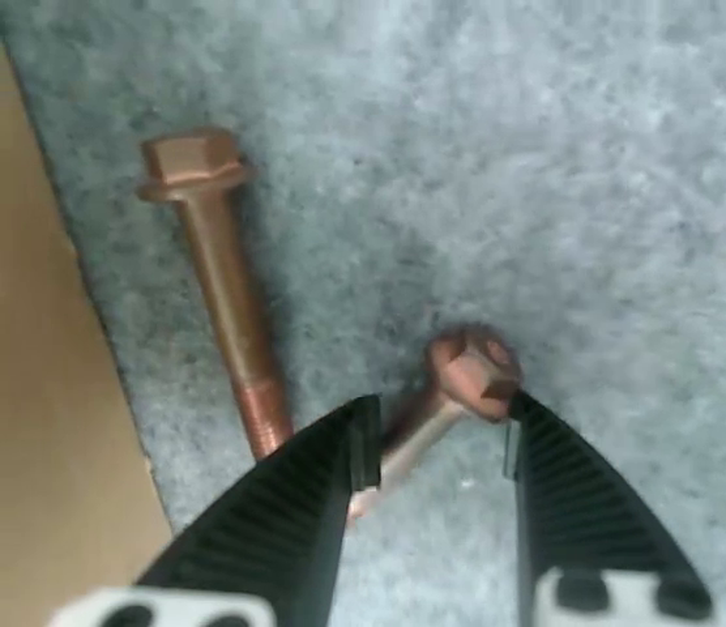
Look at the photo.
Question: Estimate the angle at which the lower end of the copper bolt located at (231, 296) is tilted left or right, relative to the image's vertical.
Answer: 17° right.

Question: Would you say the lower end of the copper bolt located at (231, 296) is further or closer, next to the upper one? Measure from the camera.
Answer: Further.

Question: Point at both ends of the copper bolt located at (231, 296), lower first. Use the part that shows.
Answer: (278, 451) and (180, 131)

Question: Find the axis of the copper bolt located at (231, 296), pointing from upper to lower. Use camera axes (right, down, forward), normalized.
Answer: x=0.17, y=0.88, z=0.44

